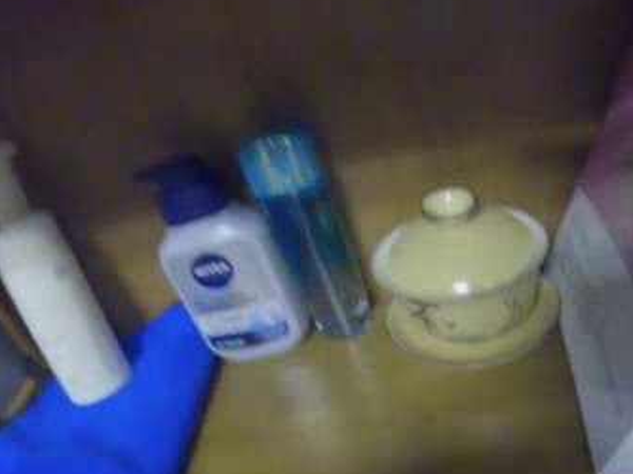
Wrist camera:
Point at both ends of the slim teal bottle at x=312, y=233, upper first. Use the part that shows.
x=269, y=132 and x=354, y=336
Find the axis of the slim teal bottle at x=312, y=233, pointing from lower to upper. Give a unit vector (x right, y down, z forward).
[-0.30, -0.82, -0.49]
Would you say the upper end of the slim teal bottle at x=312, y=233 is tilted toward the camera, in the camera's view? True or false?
True.
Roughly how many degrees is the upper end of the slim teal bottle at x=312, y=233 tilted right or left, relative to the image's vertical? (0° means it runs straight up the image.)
Left by 23°.
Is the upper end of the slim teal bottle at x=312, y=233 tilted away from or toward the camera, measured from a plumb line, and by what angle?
Toward by 3°.
